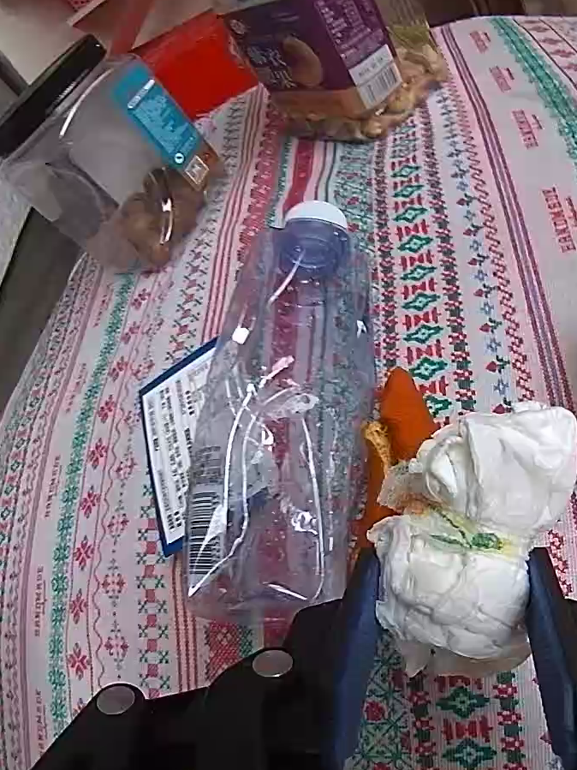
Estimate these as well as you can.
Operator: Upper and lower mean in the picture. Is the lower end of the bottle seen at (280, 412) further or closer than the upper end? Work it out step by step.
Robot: Ends: lower (257, 625); upper (325, 201)
Axis, upper to lower (right, down, forward): x=-0.14, y=0.82, z=-0.56
Result: closer
